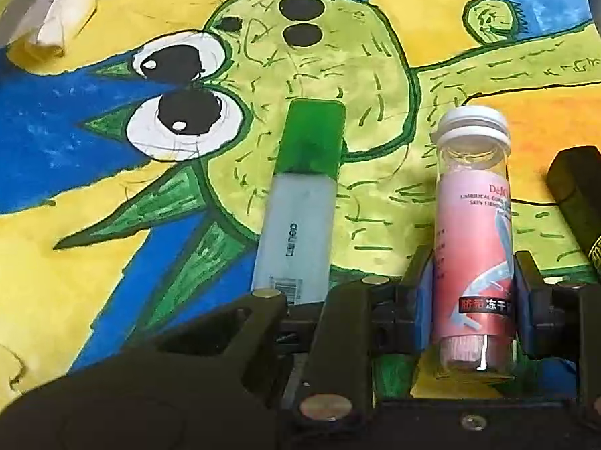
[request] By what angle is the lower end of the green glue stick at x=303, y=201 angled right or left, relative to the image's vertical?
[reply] Left by 8 deg
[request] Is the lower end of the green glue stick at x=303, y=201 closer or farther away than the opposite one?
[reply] Closer
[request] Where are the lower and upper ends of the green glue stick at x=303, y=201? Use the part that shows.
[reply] x=292, y=305 and x=319, y=98
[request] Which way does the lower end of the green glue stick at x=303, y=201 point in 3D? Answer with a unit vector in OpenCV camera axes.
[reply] [-0.11, 0.81, -0.58]
